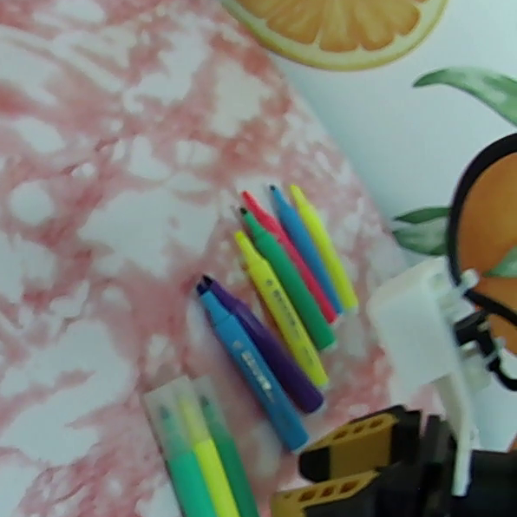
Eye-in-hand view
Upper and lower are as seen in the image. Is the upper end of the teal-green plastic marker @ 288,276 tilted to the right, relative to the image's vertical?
No.
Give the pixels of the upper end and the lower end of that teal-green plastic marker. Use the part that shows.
242,208 and 329,347
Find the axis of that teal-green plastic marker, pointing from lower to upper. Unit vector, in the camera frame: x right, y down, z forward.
(-0.56, -0.83, 0.01)
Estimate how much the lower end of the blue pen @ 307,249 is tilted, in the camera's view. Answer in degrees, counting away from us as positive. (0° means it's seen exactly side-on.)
-11
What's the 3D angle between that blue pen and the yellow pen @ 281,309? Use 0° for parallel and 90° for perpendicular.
7 degrees.
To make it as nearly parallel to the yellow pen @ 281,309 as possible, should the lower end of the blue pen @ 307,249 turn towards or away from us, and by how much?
Turn it away from us by 7 degrees.
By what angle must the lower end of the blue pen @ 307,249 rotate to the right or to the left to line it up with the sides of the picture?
Turn it to the left by 29 degrees.
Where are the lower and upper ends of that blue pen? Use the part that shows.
341,314 and 270,186
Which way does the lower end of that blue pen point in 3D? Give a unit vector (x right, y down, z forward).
(0.48, 0.85, -0.22)
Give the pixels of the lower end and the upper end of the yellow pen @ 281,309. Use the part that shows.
322,389 and 236,232
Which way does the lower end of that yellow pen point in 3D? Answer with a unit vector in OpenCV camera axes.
(0.53, 0.84, -0.11)
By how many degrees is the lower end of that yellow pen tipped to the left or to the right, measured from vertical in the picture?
To the right by 29 degrees.
